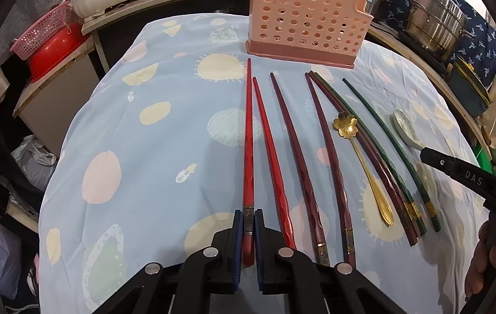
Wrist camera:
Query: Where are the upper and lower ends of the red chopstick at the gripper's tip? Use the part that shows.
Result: 249,58 and 248,266
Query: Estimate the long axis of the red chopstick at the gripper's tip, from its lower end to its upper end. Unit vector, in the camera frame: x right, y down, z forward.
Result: [0.01, -0.82, 0.57]
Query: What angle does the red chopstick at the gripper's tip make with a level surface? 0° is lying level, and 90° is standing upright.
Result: 2 degrees
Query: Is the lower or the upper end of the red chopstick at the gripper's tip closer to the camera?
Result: lower
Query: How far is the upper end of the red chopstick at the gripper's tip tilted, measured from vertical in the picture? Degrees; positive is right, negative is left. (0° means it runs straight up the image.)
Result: 0
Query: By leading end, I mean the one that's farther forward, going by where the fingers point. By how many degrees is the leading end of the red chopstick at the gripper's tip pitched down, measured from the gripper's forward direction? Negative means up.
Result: -43
